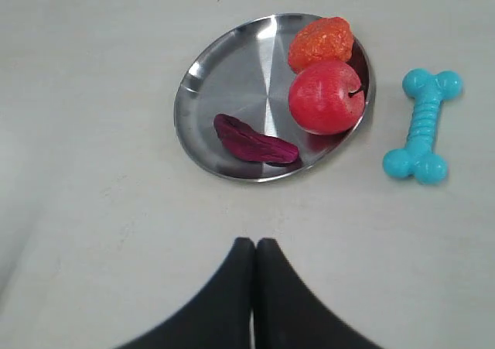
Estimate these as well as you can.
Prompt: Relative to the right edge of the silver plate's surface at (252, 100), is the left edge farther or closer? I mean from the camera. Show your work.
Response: Normal (right, down, forward): [-0.29, -0.44, -0.85]
Result: Farther.

